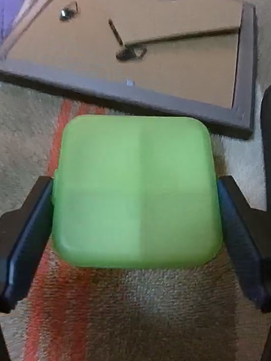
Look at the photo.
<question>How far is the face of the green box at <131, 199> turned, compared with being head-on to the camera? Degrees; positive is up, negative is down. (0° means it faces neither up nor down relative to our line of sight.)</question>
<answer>17</answer>
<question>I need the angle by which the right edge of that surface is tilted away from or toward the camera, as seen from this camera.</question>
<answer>away from the camera by 3°</answer>
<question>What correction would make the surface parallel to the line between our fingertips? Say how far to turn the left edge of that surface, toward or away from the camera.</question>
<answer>turn it away from the camera by 2°</answer>
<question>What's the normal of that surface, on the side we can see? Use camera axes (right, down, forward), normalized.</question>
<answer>x=0.06, y=-0.35, z=-0.93</answer>
